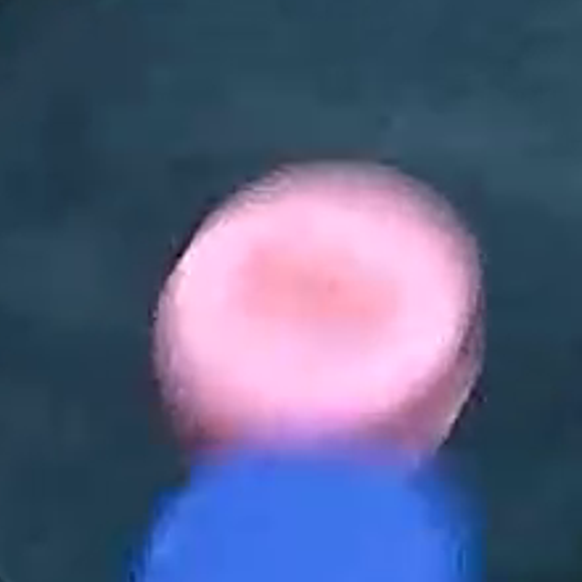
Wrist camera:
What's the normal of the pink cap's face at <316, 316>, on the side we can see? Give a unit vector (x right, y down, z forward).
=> (0.05, -0.61, -0.79)
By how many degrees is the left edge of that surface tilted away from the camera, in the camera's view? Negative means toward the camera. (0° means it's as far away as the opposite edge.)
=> -5
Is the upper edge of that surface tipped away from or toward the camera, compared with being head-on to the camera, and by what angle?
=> 37° away
